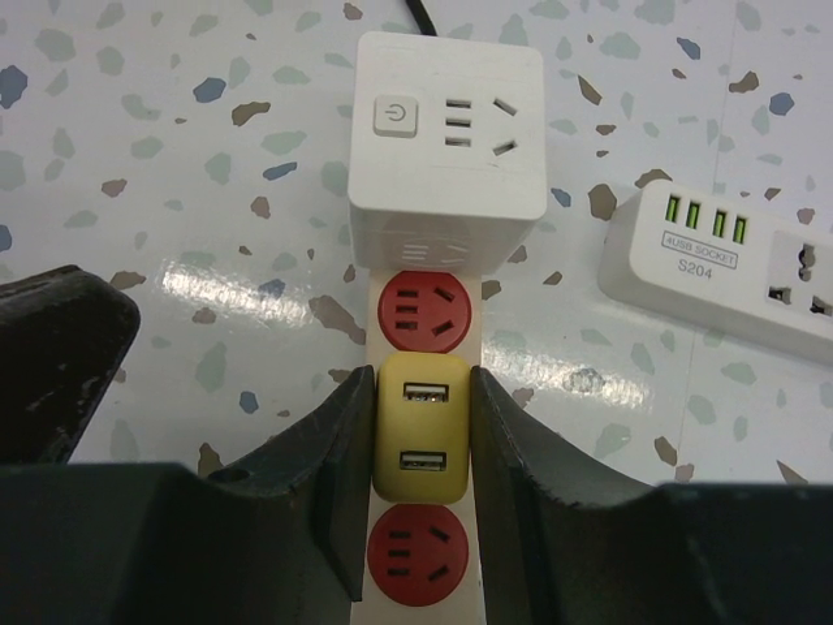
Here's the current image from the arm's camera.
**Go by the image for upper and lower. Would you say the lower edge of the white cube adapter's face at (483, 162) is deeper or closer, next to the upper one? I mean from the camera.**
closer

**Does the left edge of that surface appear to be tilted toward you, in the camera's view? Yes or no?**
yes

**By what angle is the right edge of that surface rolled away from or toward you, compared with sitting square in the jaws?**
6 degrees away from me

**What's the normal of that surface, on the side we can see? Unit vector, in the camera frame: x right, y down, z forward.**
[0.08, -0.21, -0.98]

